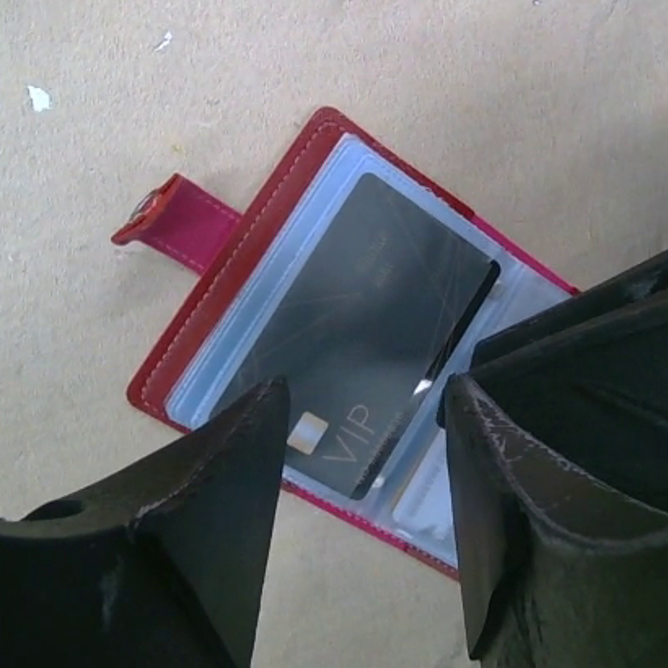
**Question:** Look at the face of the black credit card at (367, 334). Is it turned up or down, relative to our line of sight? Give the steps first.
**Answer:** Normal (right, down, forward): (0.17, 0.16, -0.97)
Result: Down

